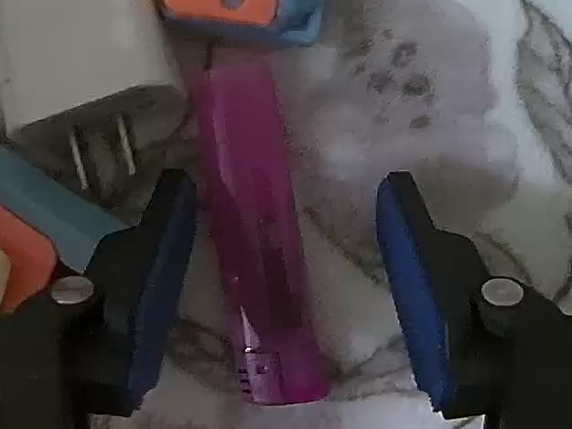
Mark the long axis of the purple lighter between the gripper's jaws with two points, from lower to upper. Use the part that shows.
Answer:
(286, 406) and (231, 62)
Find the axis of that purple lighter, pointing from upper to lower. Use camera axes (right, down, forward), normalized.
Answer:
(0.16, 0.99, 0.04)
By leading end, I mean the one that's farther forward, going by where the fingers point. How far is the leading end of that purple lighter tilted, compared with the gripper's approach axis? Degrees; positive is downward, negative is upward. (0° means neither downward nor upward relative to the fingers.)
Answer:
-59
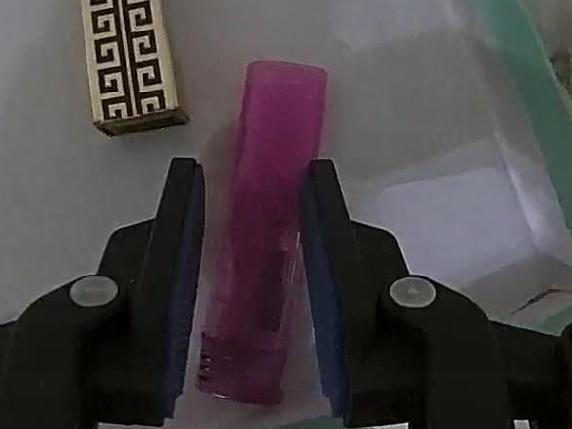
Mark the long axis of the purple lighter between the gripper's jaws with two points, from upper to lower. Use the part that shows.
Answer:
(285, 62) and (235, 401)
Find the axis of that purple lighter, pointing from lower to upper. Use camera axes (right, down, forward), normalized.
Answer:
(0.14, -0.99, 0.01)
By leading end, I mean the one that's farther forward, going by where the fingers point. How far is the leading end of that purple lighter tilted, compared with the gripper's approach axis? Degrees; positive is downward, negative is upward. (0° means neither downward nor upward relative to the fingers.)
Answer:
-56
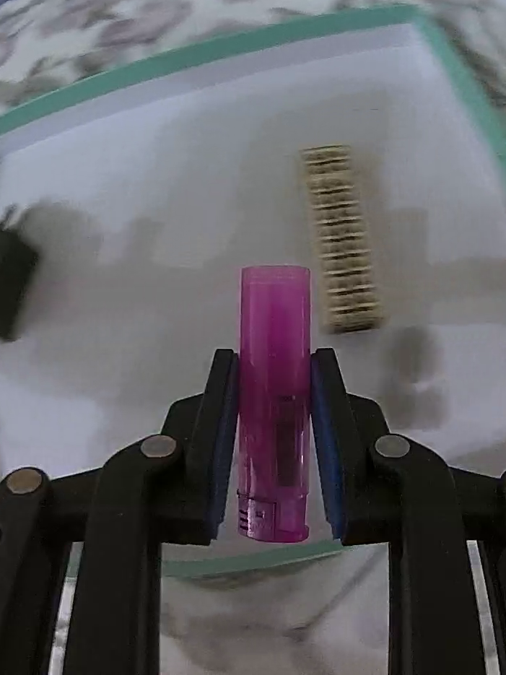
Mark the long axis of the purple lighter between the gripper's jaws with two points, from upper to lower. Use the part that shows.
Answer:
(276, 265) and (273, 543)
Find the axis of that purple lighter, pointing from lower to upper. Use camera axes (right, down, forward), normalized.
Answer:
(0.01, -1.00, -0.05)
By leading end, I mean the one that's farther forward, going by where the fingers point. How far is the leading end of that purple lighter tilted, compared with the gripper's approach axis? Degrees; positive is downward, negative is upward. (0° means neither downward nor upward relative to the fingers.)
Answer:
-66
